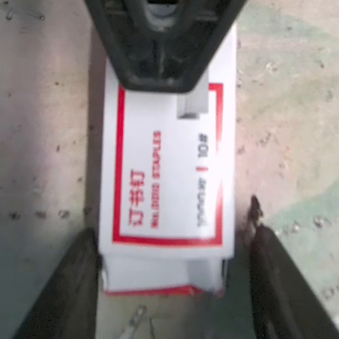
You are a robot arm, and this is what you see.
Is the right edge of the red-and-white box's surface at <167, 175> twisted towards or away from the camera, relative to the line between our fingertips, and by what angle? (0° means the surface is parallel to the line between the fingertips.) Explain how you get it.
Normal (right, down, forward): (-0.04, 0.12, -0.99)
Line between the fingertips: (1.00, -0.01, 0.00)
Result: 2° towards
